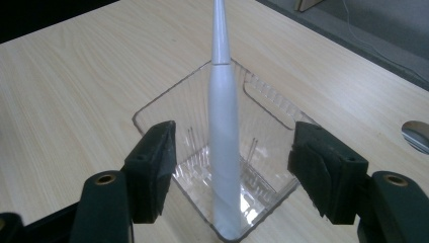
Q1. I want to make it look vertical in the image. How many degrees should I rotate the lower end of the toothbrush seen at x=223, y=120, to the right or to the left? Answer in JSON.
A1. {"turn": "left", "degrees": 2}

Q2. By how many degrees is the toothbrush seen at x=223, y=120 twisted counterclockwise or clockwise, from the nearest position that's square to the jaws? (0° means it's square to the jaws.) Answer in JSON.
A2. {"direction": "CCW", "degrees": 3}

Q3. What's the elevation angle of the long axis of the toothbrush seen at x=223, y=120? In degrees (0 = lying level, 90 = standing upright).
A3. 40°

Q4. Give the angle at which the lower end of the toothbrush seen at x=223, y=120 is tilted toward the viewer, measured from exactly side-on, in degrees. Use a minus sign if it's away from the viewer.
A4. -8

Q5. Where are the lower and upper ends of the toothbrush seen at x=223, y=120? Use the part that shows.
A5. x=227, y=239 and x=219, y=0

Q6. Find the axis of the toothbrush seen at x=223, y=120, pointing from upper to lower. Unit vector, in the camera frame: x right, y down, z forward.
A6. x=0.04, y=0.99, z=0.11

